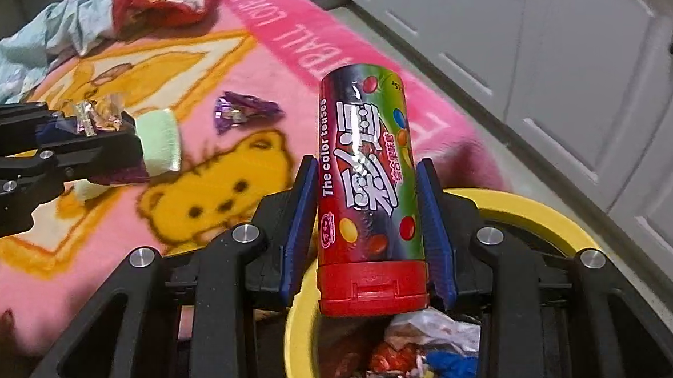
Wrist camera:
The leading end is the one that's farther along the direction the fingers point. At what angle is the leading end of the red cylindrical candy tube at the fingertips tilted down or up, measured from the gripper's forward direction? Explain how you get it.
Ends: upper column 365, row 63; lower column 373, row 317
Axis, lower to upper (right, down, forward): x=0.01, y=-0.94, z=0.34
Fingers: x=0.08, y=-0.54, z=0.84
Result: Up by 37°.
